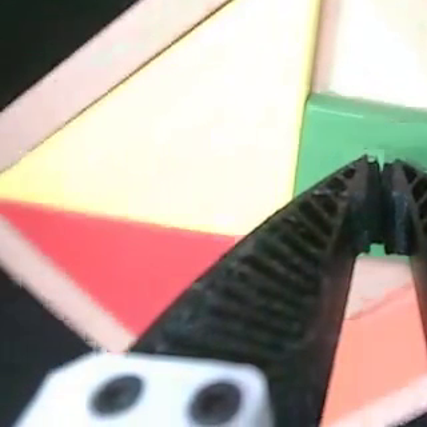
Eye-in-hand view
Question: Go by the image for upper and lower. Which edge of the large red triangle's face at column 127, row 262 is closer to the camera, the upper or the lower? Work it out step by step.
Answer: Normal (right, down, forward): (-0.26, 0.51, -0.82)
Result: Upper.

